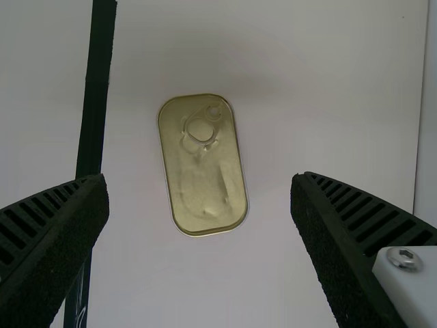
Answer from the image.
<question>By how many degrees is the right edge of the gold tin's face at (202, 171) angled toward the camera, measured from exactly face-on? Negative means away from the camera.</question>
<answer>-1</answer>
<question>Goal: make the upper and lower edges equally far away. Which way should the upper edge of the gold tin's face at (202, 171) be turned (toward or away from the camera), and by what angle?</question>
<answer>Turn it away from the camera by 2°</answer>
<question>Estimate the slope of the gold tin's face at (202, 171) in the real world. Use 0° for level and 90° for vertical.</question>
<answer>3°</answer>
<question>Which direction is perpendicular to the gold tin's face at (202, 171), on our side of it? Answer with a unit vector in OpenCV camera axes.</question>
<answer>(0.08, 0.01, -1.00)</answer>
